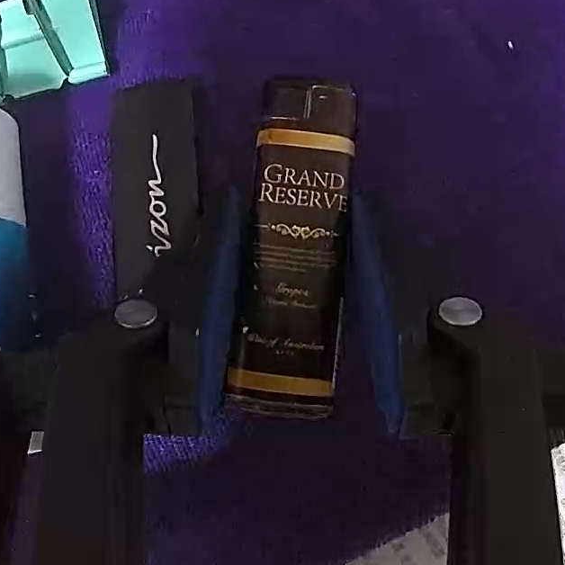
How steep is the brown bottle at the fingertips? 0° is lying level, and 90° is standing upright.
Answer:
1 degree
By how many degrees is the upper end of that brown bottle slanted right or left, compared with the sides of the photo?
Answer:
Right by 6 degrees
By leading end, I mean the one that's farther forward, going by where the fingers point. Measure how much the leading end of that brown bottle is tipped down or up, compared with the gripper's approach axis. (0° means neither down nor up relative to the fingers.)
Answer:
Up by 47 degrees
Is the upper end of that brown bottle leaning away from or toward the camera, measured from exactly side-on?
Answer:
Away from the camera
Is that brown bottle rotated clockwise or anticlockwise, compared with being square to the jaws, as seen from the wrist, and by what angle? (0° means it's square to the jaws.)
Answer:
Clockwise by 8 degrees
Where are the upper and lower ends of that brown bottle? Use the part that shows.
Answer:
<312, 80> and <279, 414>
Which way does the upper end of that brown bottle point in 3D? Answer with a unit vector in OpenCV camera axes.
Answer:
x=0.10, y=-0.99, z=0.10
